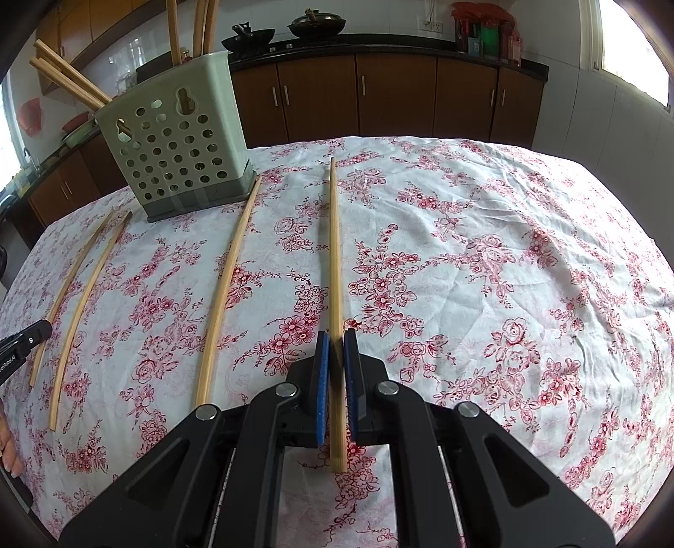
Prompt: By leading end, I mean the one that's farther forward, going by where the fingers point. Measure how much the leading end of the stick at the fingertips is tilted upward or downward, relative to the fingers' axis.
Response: Up by 34°

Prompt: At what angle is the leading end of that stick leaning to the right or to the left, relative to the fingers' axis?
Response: Left by 1°

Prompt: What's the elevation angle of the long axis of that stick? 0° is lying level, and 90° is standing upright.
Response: 0°

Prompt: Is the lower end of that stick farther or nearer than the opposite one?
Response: Nearer

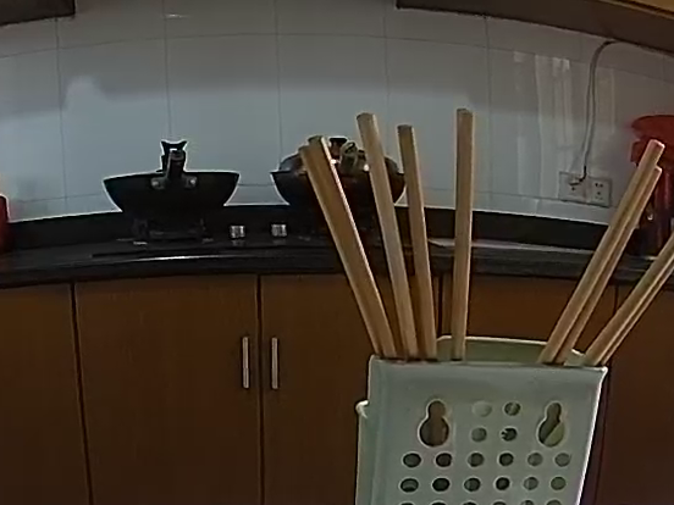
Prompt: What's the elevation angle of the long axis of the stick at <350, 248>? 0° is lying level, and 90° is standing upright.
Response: 62°

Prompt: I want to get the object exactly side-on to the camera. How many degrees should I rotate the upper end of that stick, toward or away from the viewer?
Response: Turn it away from the viewer by 22°

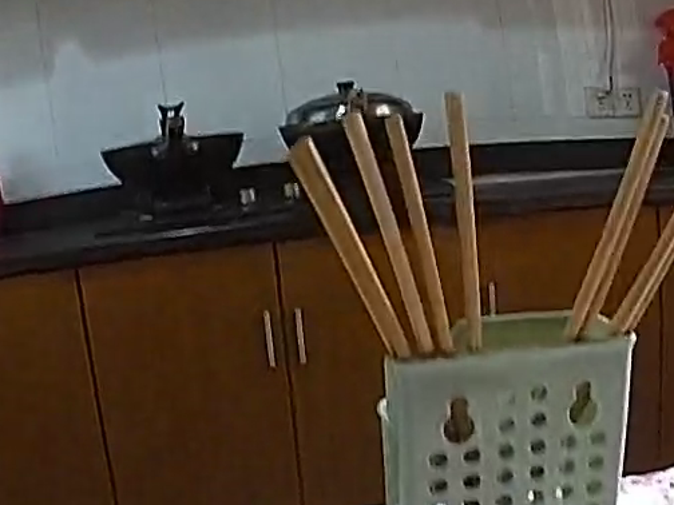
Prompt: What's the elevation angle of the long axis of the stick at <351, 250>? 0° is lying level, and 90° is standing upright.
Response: 62°

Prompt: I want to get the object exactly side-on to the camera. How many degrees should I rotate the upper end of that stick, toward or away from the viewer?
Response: Turn it away from the viewer by 26°

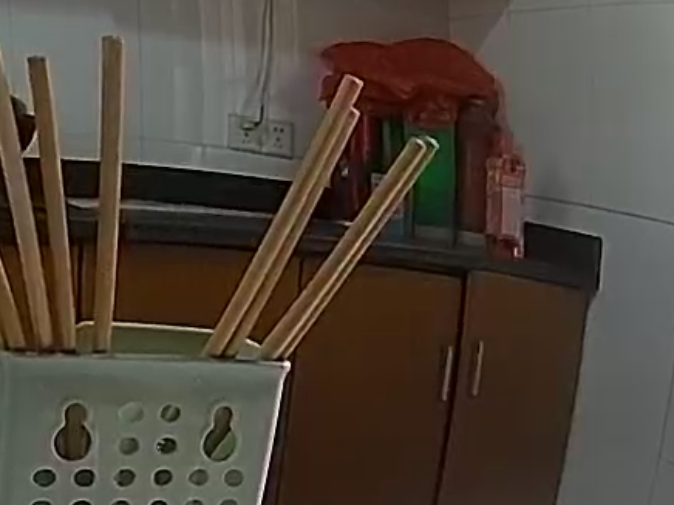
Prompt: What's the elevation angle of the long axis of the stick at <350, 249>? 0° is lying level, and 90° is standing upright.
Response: 59°

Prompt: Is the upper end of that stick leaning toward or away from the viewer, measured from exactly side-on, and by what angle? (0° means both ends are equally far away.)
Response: Toward by 7°

